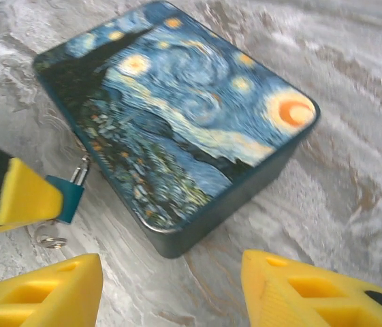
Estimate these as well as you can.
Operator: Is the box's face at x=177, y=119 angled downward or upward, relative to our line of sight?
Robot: Up.
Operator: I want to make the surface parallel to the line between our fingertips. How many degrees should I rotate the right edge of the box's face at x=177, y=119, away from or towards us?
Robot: Turn it away from us by 3°.
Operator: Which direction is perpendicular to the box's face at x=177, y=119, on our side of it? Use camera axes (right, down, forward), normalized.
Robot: (0.01, -0.49, -0.87)
